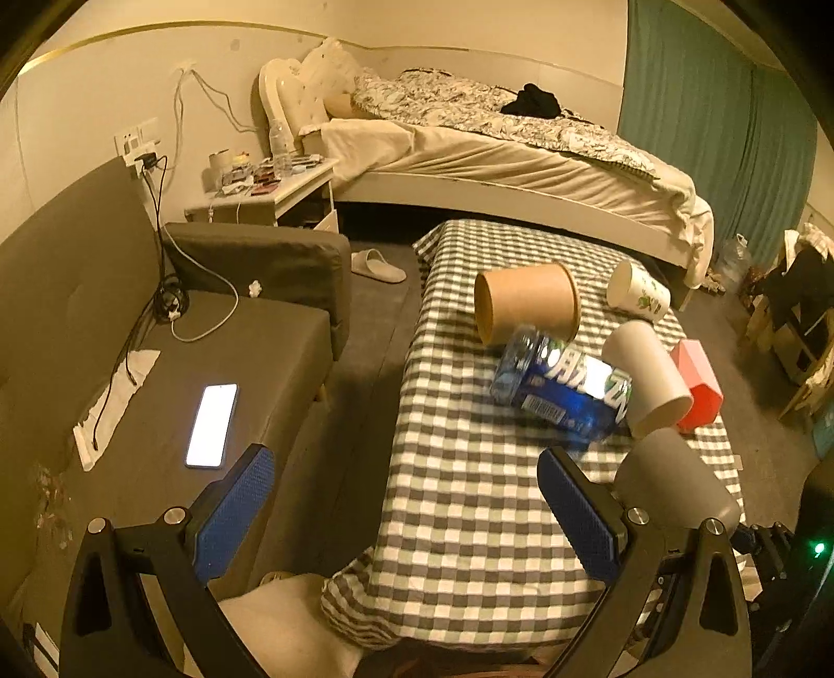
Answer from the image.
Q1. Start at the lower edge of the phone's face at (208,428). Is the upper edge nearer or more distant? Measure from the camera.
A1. more distant

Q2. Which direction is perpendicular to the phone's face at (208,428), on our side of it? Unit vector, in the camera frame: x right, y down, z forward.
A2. (0.03, -0.69, -0.72)

